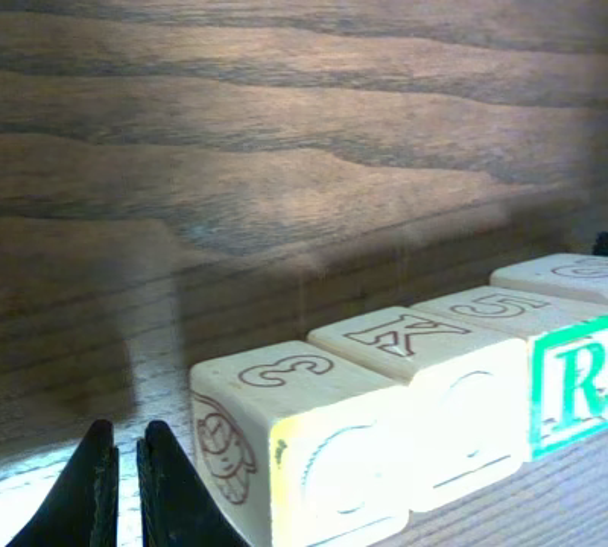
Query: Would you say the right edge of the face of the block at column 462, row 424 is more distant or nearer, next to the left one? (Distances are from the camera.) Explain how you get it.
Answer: Normal (right, down, forward): x=0.61, y=0.14, z=-0.78
Result: More distant
